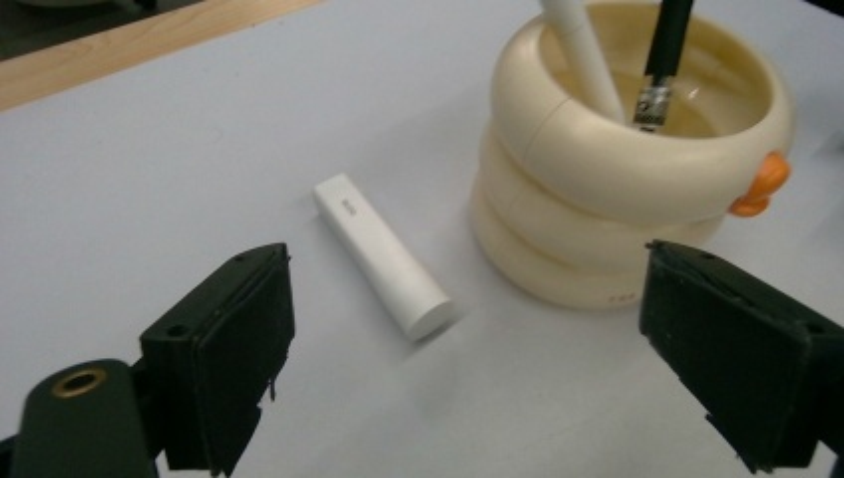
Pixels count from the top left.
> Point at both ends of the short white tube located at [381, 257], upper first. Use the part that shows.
[324, 179] and [437, 333]
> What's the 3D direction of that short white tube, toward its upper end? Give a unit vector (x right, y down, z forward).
x=-0.56, y=-0.69, z=0.46
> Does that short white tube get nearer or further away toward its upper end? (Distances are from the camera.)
further away
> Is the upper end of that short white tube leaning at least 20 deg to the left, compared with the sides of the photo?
yep
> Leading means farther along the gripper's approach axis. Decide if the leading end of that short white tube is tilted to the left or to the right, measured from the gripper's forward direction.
left
